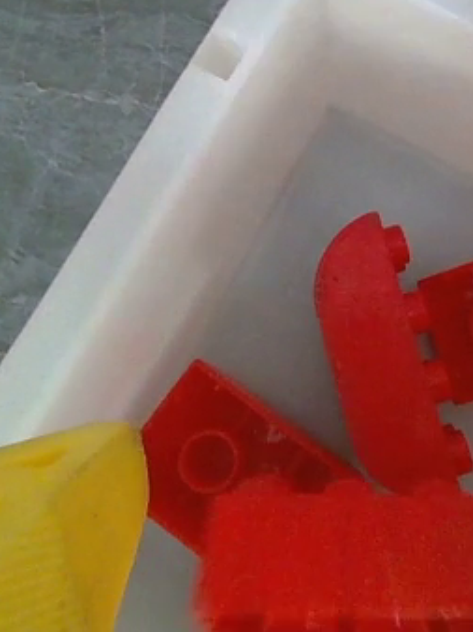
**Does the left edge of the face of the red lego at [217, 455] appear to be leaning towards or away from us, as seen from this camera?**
away

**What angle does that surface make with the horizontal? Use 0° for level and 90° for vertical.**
3 deg

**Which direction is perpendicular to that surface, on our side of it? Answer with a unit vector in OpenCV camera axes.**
x=-0.19, y=-0.06, z=-0.98

